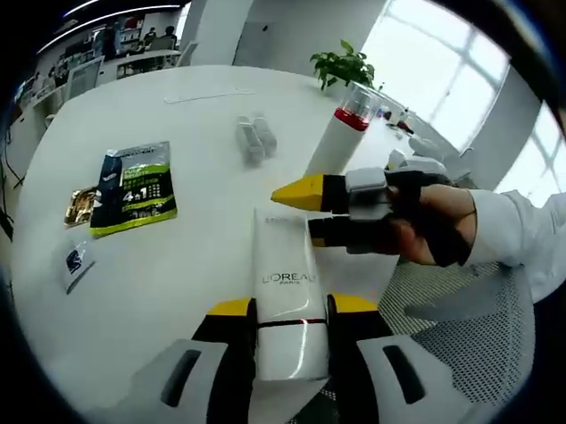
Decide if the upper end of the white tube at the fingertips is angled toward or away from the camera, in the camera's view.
away from the camera
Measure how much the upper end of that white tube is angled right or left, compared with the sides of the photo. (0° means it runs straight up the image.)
6 degrees left
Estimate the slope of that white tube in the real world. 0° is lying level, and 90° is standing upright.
9 degrees
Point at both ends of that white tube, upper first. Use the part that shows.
(280,208) and (297,381)
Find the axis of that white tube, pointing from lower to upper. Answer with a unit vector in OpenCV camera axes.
[-0.06, -0.65, 0.76]
